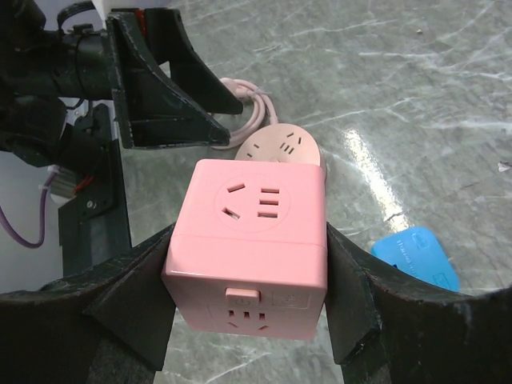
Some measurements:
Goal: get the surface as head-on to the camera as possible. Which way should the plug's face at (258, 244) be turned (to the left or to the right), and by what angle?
Turn it 4 deg right.

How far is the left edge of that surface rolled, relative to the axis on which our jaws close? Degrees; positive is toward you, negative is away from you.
-2

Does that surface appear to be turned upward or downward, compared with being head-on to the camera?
Up.

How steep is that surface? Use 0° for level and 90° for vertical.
29 deg.

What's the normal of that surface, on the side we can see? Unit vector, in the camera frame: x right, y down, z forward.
(-0.06, -0.65, -0.76)

